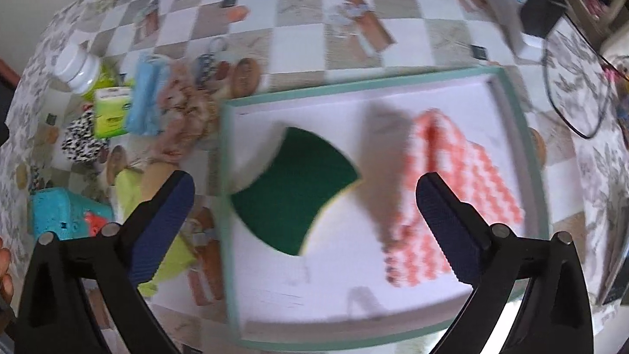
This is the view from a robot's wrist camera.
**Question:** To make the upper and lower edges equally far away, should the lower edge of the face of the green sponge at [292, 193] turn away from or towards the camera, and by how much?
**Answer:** turn it 5 deg away from the camera

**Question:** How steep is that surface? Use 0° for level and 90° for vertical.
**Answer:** 2 deg

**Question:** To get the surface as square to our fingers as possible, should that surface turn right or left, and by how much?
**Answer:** turn it 10 deg right

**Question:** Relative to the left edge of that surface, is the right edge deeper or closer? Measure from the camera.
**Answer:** closer

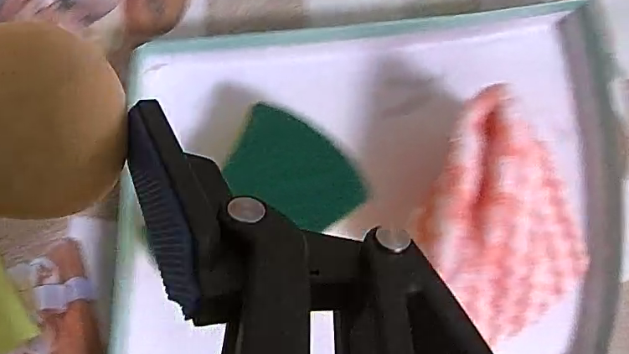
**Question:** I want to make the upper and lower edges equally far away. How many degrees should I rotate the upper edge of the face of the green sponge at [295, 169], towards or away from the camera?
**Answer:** turn it 8 deg towards the camera

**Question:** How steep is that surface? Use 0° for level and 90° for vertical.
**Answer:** 1 deg

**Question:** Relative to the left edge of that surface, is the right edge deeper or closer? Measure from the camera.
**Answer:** deeper

